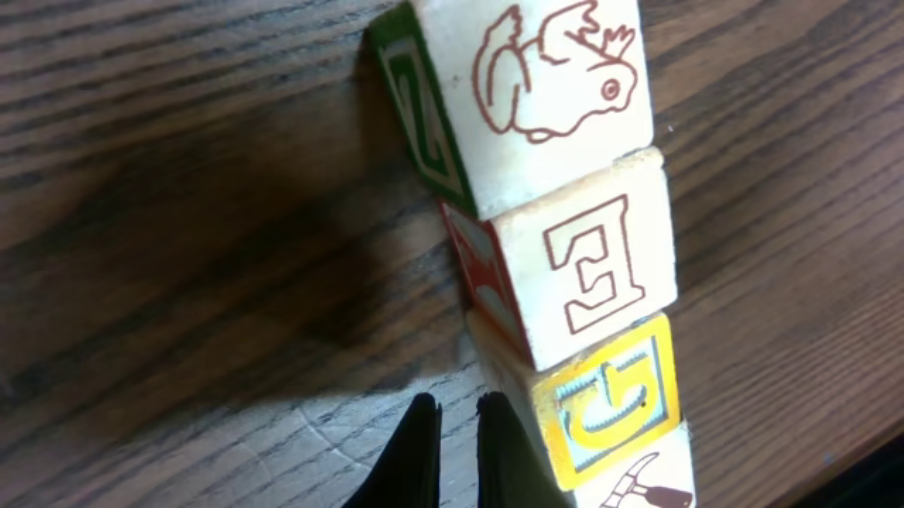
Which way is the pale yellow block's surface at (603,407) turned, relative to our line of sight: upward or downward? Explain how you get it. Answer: Normal (right, down, forward): [0.30, 0.33, -0.89]
Result: downward
